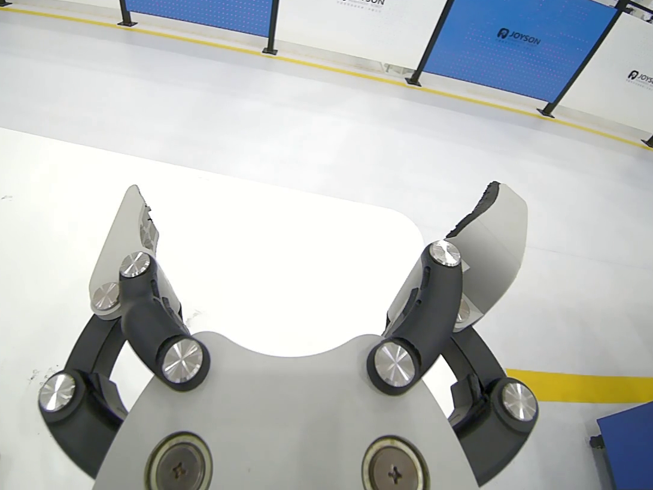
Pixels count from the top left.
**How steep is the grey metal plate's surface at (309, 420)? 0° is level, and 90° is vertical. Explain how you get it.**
Normal (right, down, forward): (0.16, -0.57, -0.81)
Up: (0.21, -0.54, -0.81)
Result: 3 degrees

